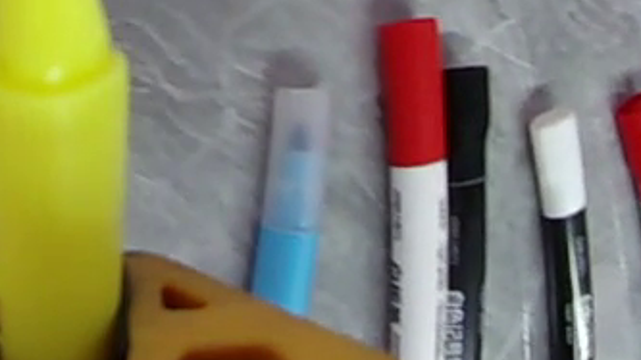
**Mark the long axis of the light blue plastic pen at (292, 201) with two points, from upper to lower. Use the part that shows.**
(303, 87) and (276, 313)

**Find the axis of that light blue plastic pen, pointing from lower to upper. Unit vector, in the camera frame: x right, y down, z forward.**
x=0.08, y=-1.00, z=0.01

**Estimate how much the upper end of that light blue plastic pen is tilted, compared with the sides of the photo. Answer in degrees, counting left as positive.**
-7

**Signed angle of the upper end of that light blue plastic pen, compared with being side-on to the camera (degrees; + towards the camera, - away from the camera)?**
1

